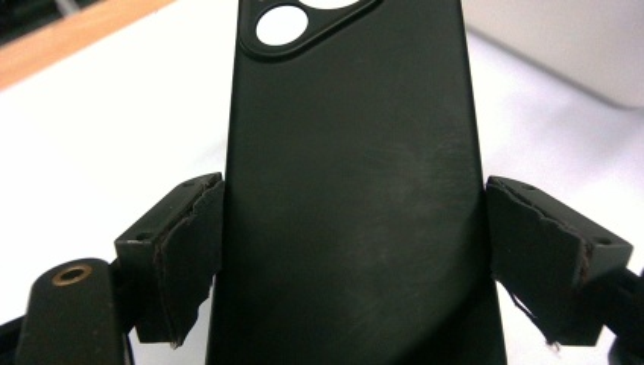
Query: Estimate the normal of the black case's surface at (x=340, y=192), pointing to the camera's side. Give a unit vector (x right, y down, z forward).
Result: x=-0.04, y=-0.25, z=-0.97
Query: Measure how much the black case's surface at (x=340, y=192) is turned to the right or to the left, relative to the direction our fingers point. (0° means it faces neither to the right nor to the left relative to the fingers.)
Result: left by 3°
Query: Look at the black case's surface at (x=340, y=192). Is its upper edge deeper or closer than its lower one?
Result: deeper
